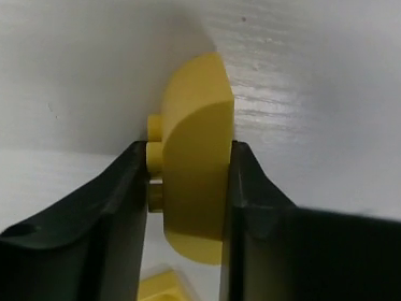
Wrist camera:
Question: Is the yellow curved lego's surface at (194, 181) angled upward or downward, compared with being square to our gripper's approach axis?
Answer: Up

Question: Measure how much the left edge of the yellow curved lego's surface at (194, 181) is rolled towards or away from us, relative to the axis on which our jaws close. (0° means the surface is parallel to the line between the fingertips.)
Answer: Towards by 3 deg

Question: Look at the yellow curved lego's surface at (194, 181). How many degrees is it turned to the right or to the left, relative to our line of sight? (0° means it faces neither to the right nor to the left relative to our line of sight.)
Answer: Right by 3 deg

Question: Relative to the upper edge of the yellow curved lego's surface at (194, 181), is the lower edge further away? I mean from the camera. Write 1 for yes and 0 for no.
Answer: 1

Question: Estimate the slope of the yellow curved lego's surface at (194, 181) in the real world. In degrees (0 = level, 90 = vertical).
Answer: 8 deg

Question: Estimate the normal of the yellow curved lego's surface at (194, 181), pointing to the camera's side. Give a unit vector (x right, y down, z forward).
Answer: (0.06, 0.52, -0.85)

